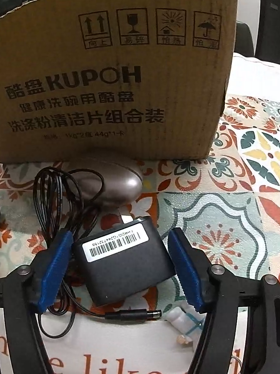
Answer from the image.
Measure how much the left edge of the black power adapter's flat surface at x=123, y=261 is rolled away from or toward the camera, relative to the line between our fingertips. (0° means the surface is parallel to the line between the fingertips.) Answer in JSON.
{"direction": "toward", "degrees": 2}
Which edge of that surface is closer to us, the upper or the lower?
lower
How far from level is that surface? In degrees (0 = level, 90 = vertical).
9 degrees
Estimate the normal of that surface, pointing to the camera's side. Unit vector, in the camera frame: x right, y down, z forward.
[0.13, -0.51, -0.85]
